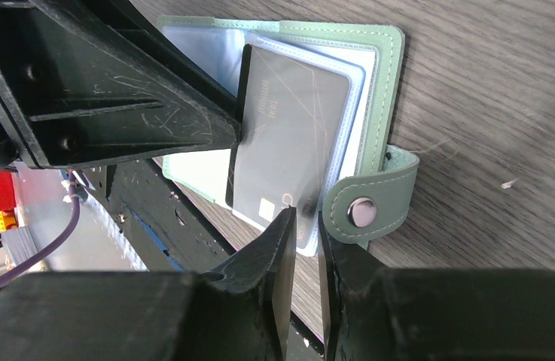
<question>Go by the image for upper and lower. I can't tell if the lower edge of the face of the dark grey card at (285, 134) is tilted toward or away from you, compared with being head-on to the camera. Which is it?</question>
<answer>Away</answer>
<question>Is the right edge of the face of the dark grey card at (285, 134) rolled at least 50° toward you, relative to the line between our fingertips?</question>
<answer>Nope</answer>
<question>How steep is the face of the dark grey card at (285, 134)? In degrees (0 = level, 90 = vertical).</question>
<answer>5°</answer>
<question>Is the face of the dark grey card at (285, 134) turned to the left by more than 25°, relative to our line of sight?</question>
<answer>Yep</answer>
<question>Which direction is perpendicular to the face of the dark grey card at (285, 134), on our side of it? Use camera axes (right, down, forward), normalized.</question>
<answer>(-0.62, 0.23, -0.75)</answer>
